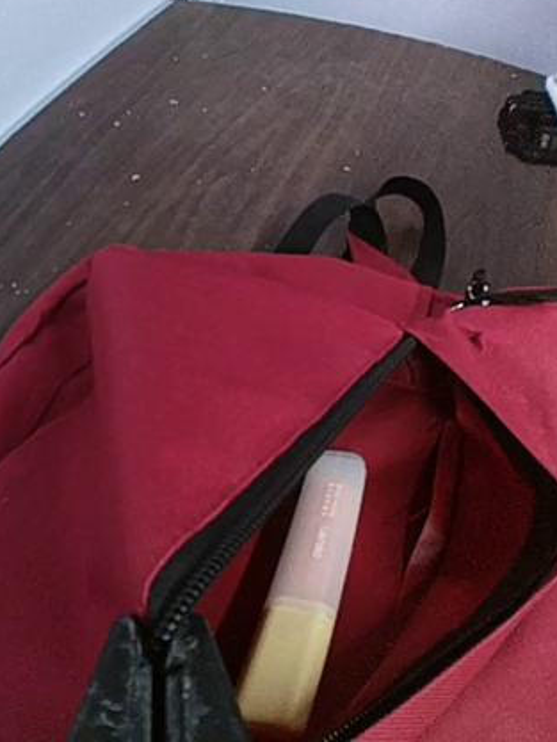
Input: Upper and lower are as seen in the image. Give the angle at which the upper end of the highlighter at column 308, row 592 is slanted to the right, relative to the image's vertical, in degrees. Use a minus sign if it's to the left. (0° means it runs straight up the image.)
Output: 14
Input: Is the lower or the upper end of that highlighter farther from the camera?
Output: Upper.
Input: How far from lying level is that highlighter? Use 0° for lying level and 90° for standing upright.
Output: 15 deg.
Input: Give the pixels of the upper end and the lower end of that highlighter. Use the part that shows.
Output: column 339, row 451 and column 269, row 733
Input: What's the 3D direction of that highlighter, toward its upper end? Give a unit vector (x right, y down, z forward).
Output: (0.20, -0.68, 0.71)
